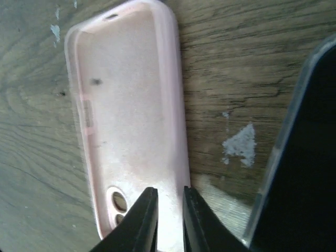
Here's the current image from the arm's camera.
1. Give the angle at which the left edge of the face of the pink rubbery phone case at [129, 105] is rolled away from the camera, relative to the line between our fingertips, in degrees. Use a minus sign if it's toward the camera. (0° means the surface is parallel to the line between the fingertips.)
34
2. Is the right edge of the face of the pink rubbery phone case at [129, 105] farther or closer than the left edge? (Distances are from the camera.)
Closer
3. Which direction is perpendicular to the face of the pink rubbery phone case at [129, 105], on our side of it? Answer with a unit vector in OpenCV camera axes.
(-0.57, 0.16, -0.81)
